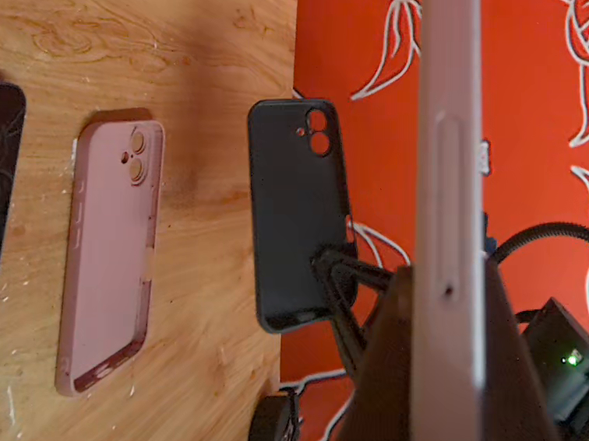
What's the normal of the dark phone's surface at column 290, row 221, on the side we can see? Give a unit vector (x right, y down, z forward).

[0.46, -0.01, -0.89]

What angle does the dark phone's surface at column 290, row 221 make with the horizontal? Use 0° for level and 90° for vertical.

43°

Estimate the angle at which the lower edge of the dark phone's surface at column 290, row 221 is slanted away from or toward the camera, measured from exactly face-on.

1° toward

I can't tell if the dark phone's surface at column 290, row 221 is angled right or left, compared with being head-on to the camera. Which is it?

right

